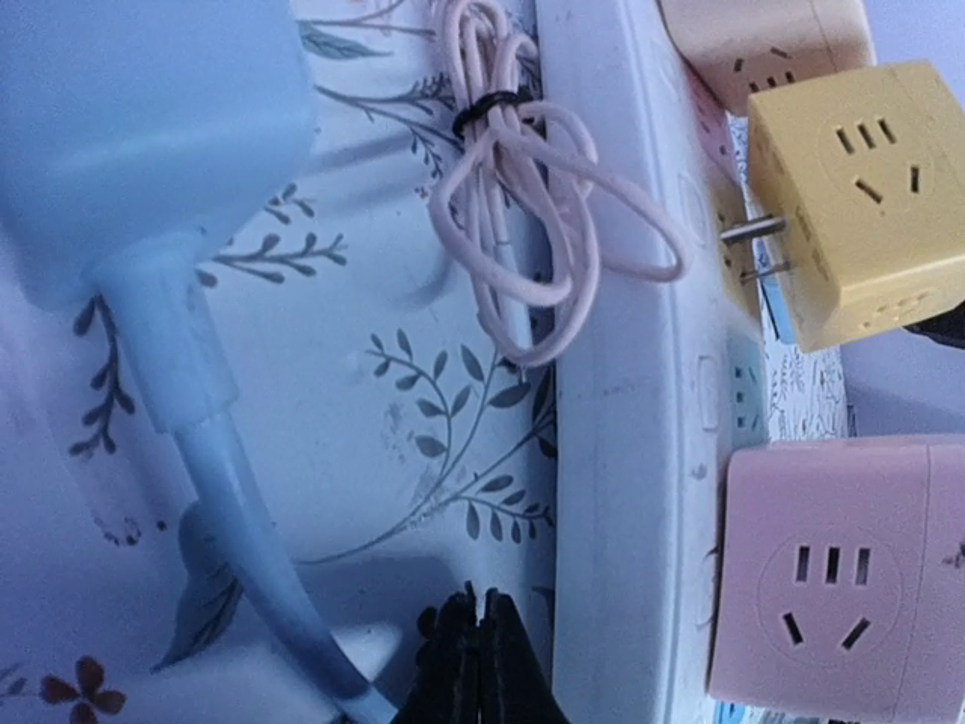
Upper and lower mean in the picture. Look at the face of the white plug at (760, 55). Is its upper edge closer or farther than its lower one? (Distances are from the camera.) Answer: closer
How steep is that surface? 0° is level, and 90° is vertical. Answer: 87 degrees
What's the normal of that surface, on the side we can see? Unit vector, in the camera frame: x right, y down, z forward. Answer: [-0.15, 0.98, -0.16]
